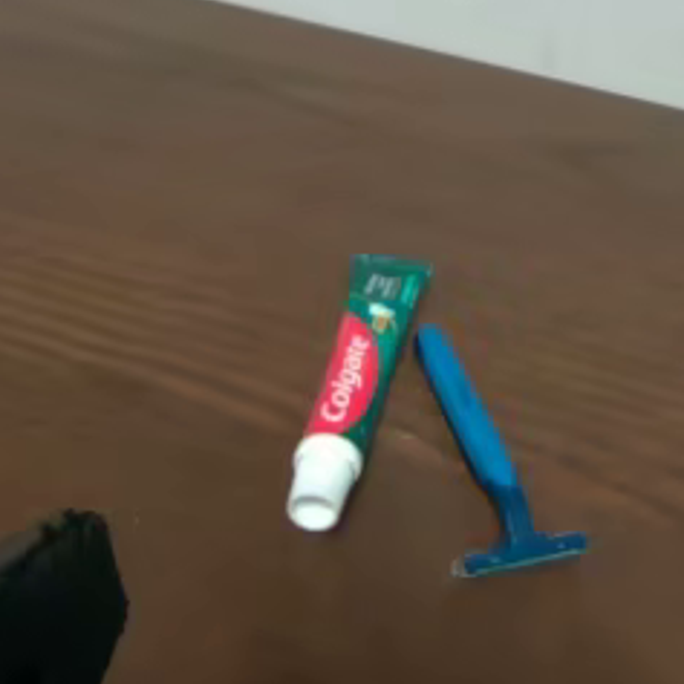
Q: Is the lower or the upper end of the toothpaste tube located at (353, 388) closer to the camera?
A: Lower.
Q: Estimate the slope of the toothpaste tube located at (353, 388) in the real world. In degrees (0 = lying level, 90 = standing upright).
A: 2 deg.
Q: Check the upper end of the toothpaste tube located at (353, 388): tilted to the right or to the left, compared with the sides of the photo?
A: Right.
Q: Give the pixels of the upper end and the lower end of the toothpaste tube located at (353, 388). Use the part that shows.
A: (397, 254) and (308, 529)
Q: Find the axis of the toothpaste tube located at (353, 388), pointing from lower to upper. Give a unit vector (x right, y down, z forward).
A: x=0.21, y=-0.60, z=0.77
